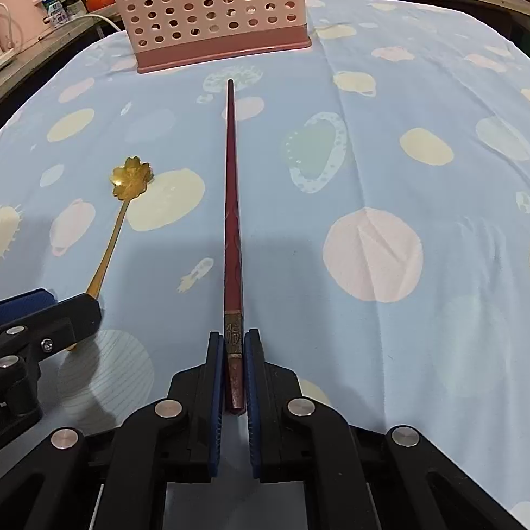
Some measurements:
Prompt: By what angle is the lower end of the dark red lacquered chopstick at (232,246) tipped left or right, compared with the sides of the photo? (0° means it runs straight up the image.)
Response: 1° right

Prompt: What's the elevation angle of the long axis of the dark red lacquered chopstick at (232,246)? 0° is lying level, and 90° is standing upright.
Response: 1°

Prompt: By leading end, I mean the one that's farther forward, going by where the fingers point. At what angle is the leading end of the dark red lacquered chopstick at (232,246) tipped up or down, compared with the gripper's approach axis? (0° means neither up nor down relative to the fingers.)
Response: 40° up

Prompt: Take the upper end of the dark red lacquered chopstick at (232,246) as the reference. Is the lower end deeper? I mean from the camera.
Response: No

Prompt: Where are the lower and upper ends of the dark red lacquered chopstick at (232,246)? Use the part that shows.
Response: (235,414) and (229,79)

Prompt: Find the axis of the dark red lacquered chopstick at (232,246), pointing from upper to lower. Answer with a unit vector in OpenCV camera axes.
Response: x=0.07, y=0.82, z=-0.56

